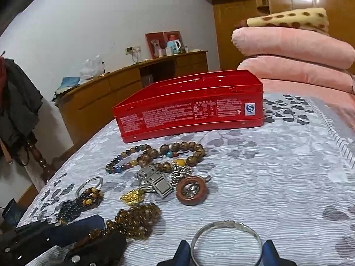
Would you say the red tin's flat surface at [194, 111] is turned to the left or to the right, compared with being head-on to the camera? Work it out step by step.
Normal (right, down, forward): x=-0.21, y=0.41, z=-0.89
Result: left

